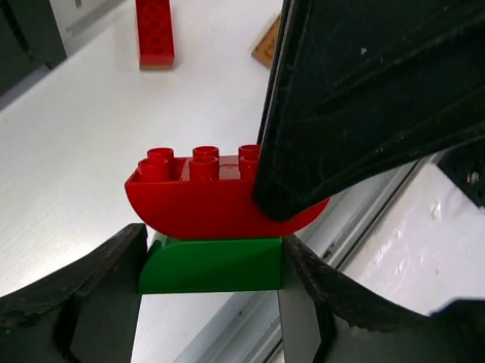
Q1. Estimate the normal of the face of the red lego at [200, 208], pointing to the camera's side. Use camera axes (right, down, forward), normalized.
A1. (0.04, 0.32, -0.95)

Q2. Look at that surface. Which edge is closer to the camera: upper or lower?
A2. Upper

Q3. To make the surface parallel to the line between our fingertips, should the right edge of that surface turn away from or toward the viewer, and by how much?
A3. Turn it toward the viewer by 1 degree

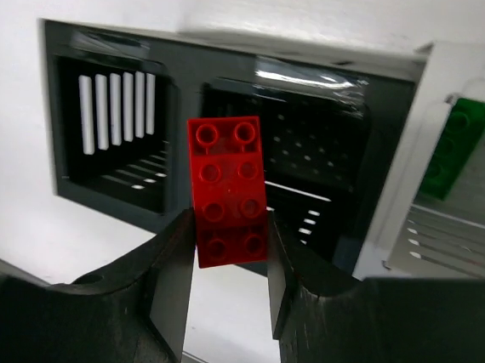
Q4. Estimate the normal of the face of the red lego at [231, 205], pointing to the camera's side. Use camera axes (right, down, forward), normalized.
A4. (0.10, 0.00, -0.99)

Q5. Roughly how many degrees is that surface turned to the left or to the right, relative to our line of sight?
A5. Right by 4 degrees

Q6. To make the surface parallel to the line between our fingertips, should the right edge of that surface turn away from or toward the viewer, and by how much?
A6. Turn it toward the viewer by 7 degrees

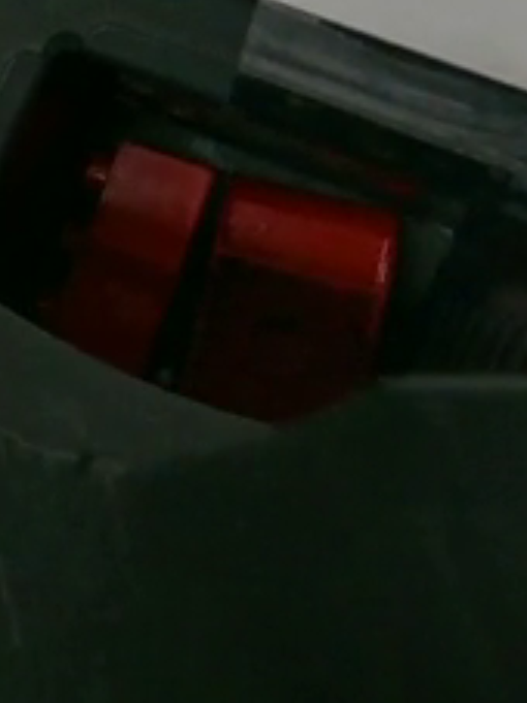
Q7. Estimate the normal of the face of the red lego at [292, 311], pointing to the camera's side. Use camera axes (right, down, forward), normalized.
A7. (0.06, 0.09, -0.99)

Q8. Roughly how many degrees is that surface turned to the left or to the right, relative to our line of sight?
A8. Right by 5 degrees

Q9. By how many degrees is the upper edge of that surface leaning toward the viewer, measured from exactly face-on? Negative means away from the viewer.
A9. 4

